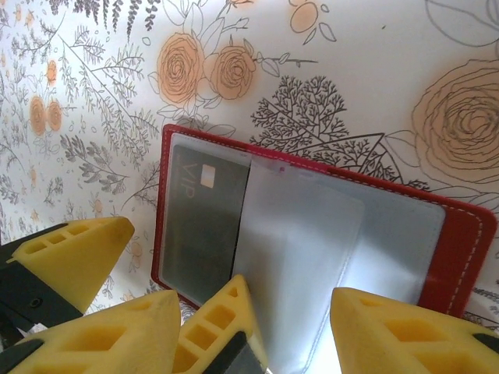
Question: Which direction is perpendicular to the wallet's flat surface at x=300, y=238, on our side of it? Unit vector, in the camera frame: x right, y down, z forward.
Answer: [-0.58, 0.12, -0.81]

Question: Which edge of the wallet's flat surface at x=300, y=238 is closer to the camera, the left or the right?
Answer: right

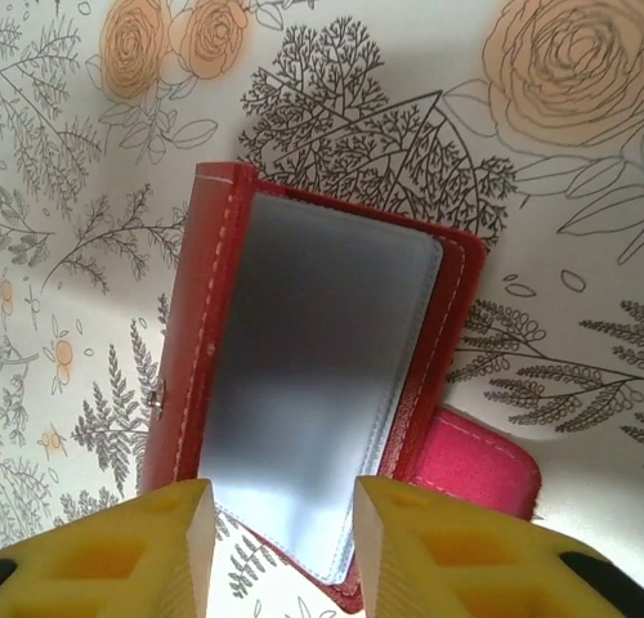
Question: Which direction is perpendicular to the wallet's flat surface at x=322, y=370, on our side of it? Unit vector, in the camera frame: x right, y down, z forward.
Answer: [-0.25, 0.18, -0.95]

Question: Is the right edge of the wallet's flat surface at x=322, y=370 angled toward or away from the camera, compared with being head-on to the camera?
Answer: toward

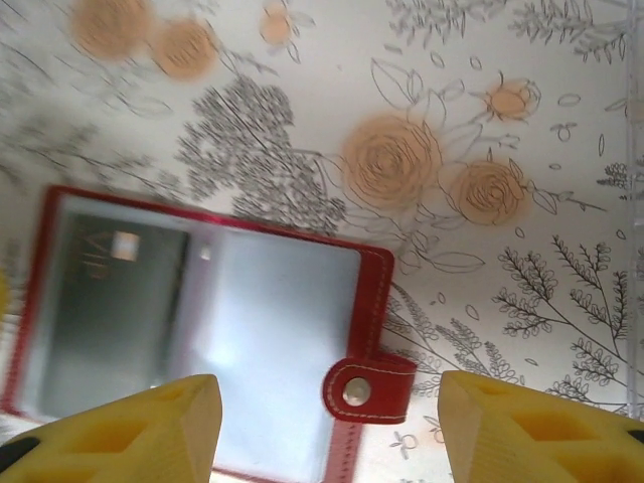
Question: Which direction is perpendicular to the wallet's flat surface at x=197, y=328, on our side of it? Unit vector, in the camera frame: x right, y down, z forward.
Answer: [-0.12, -0.04, -0.99]

